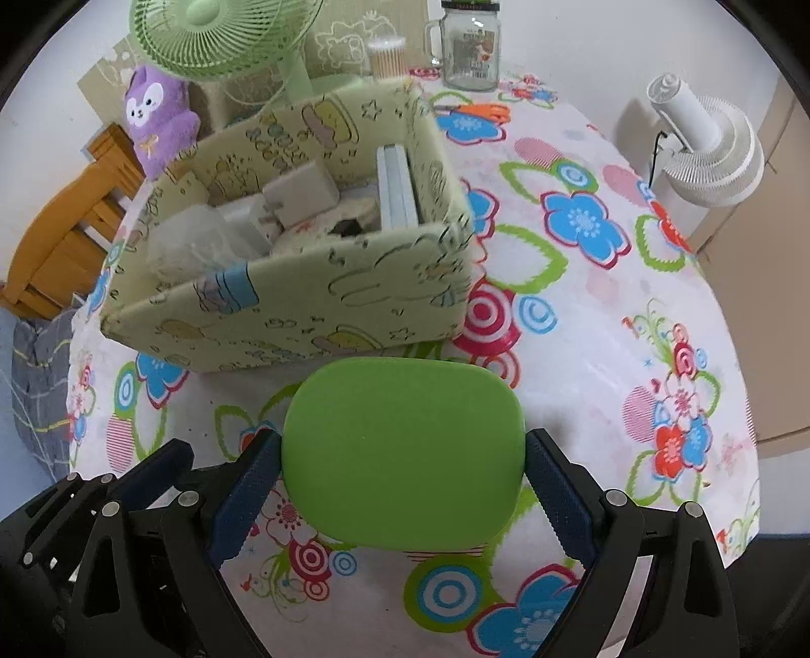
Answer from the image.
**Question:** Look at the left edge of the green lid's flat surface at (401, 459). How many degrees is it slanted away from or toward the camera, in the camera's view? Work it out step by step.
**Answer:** Normal (right, down, forward): [-0.03, -0.29, -0.96]
Result: 2 degrees away

